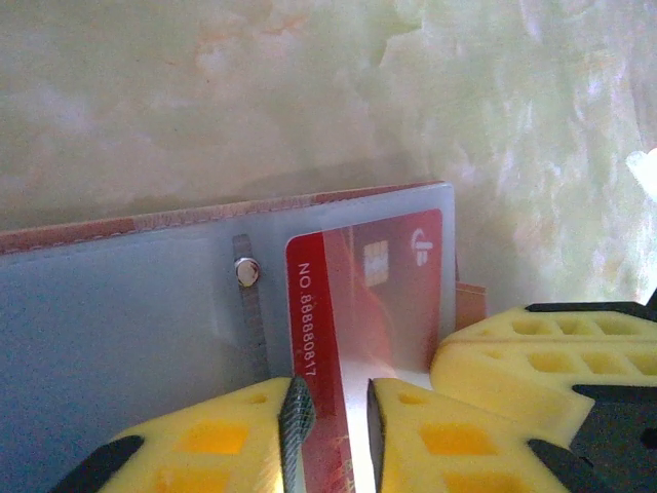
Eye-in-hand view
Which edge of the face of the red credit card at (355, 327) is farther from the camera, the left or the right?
The right edge.
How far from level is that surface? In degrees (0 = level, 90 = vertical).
5 degrees.
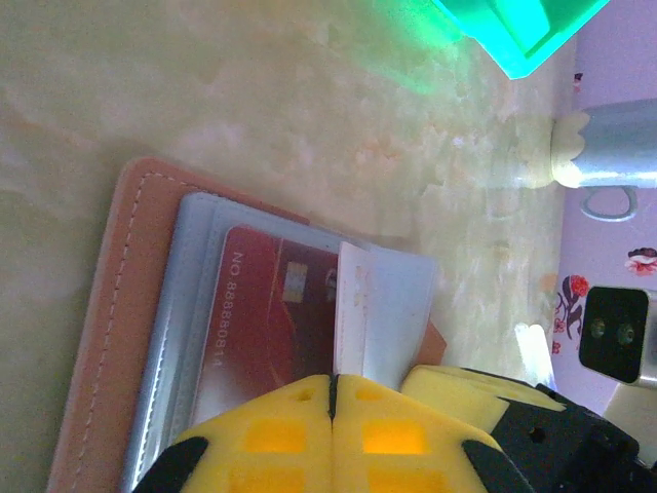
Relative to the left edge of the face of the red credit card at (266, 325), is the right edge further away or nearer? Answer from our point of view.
Further away.
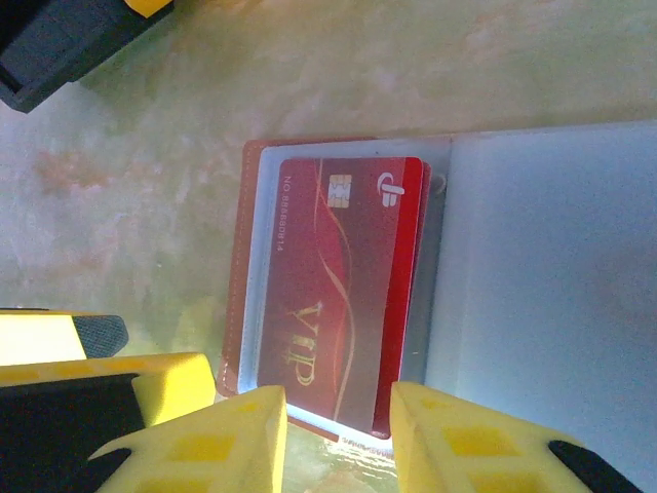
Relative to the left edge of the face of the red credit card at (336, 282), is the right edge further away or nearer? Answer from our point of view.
Nearer.
